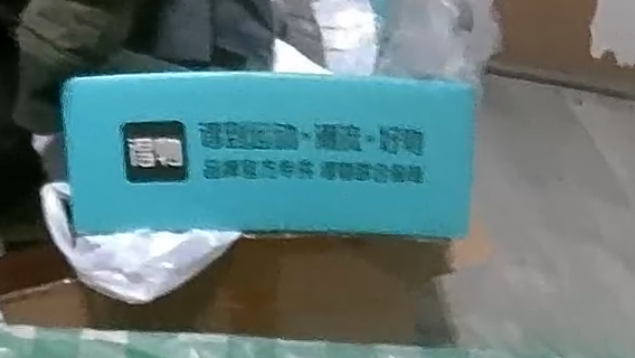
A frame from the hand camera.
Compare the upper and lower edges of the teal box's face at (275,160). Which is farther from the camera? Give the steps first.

Normal (right, down, forward): [0.16, 0.24, -0.96]
Result: the lower edge

